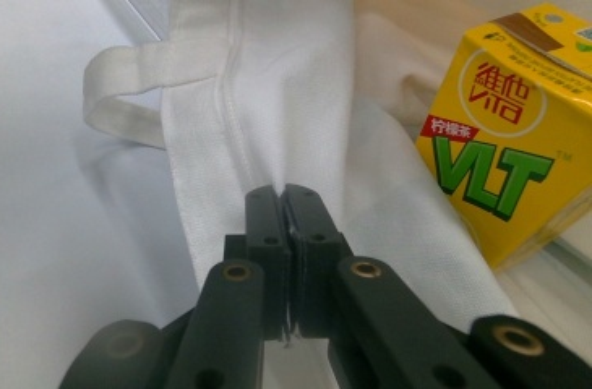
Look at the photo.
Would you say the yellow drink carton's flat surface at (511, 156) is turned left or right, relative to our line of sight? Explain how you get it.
Normal (right, down, forward): x=-0.86, y=0.24, z=-0.45
Result: Left

